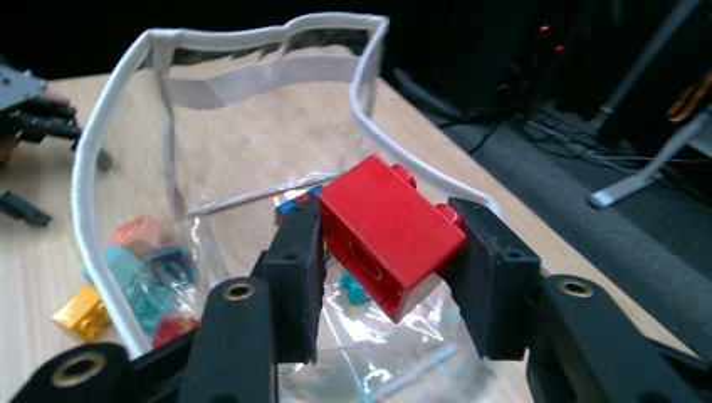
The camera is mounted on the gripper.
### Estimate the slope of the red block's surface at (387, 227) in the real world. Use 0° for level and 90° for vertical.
13 deg

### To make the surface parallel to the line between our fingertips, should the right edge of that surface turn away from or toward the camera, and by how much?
turn it 2 deg toward the camera

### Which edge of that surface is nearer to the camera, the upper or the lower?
the lower edge

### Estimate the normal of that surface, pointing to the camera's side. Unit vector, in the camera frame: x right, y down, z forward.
x=0.04, y=-0.51, z=-0.86

